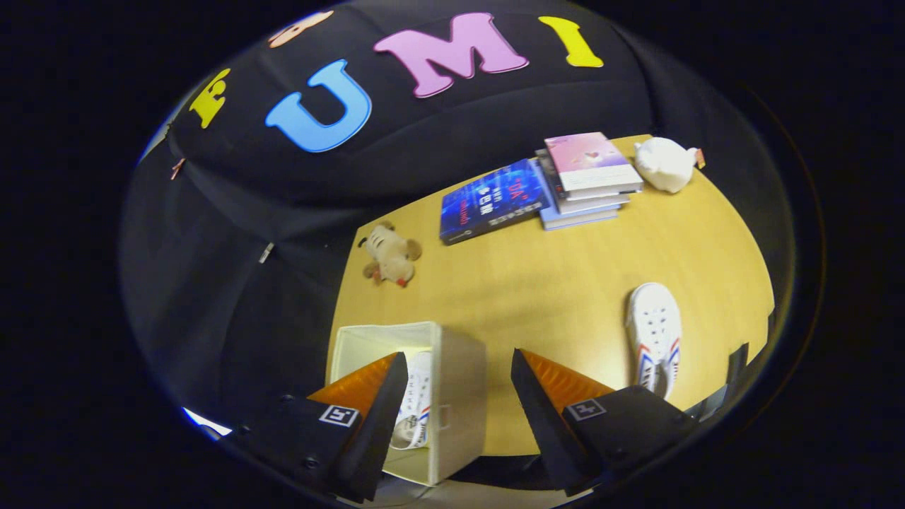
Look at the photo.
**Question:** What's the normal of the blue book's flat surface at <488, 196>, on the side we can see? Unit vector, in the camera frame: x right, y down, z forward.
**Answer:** [-0.59, -0.48, -0.65]

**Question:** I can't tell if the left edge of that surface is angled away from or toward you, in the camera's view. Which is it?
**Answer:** away from me

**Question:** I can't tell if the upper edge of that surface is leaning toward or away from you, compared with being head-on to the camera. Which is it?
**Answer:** away from me

